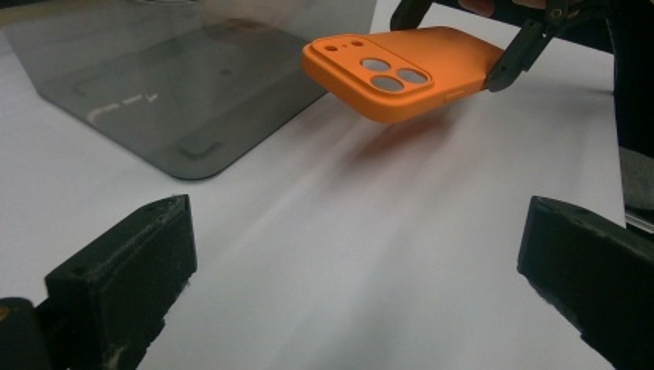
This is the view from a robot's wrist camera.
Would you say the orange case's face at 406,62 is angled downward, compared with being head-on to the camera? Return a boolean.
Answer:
false
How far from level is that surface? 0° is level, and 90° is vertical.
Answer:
3 degrees
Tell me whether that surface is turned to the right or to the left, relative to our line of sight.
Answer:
right
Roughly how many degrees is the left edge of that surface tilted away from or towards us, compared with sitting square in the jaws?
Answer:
10 degrees towards
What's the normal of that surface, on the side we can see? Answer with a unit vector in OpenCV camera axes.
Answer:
[0.18, -0.69, -0.70]
